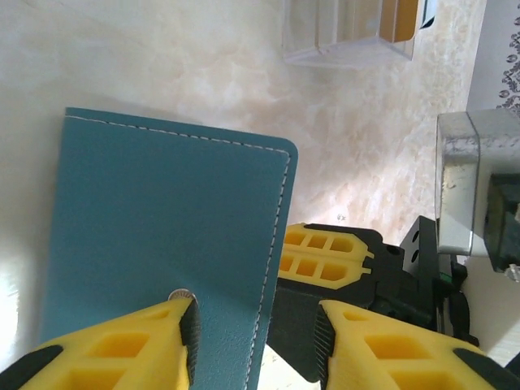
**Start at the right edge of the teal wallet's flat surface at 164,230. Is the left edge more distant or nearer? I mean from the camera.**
More distant

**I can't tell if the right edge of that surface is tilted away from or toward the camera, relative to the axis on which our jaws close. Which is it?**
Toward the camera

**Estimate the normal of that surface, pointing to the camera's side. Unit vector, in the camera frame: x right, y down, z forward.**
(-0.18, 0.05, -0.98)

